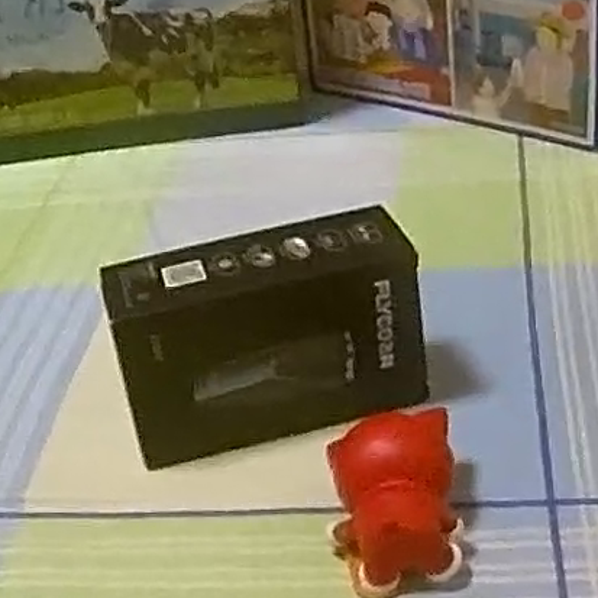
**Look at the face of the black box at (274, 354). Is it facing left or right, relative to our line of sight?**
right

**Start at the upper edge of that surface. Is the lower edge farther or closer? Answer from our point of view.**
farther

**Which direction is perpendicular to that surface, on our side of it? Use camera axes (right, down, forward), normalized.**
x=0.25, y=0.49, z=-0.84

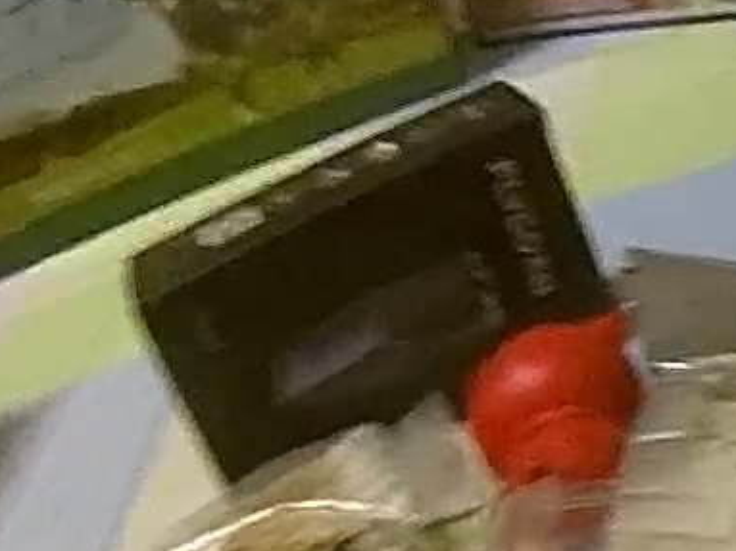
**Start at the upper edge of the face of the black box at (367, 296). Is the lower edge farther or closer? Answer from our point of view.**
farther

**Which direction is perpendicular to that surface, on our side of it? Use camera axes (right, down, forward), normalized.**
x=0.16, y=0.29, z=-0.94

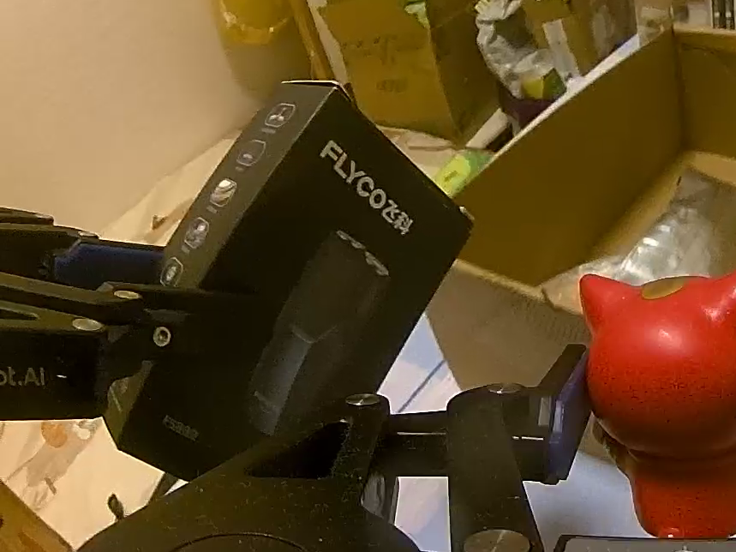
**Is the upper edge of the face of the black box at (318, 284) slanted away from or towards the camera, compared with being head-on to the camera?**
towards the camera

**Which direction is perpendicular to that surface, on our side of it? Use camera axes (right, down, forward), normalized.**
x=0.45, y=0.20, z=-0.87

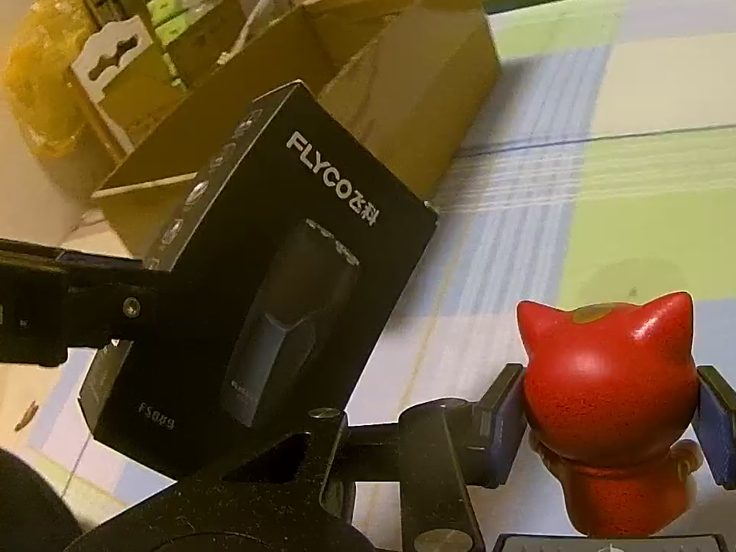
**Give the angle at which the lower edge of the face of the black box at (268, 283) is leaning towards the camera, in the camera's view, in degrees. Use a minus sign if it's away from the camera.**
-4

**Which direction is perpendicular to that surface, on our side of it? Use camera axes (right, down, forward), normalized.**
x=0.46, y=0.05, z=-0.89

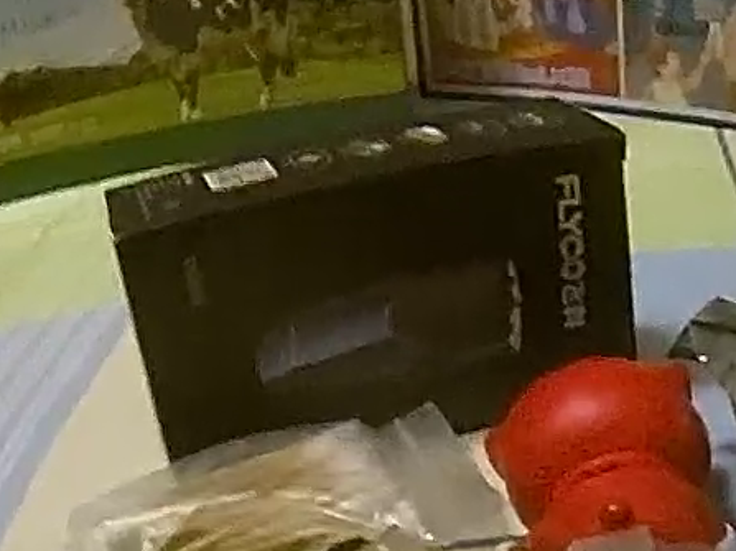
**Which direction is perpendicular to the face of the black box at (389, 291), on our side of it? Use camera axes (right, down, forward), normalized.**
x=0.24, y=0.29, z=-0.92

